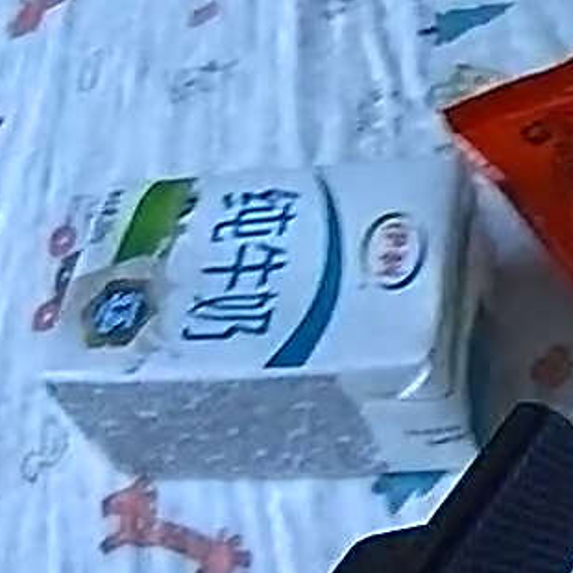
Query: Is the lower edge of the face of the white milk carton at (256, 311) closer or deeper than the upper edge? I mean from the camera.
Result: Closer
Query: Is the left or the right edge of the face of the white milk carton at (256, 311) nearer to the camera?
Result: Right
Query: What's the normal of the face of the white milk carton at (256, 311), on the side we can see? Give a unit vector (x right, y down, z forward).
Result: [-0.36, -0.63, -0.68]
